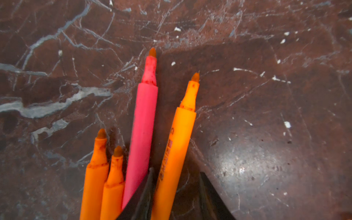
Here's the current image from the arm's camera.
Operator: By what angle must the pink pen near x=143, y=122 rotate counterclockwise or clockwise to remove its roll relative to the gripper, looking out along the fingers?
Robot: Turn it 9 degrees counterclockwise.
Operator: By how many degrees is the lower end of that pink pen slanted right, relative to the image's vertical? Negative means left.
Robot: -8
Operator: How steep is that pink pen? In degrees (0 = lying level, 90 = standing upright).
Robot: 2 degrees.
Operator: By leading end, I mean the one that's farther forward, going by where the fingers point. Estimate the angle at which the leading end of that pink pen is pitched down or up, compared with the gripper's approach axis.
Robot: 62 degrees up.
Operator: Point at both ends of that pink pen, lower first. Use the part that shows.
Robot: x=131, y=208 and x=153, y=48
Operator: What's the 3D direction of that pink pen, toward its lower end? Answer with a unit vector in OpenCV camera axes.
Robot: (-0.14, 0.99, -0.03)
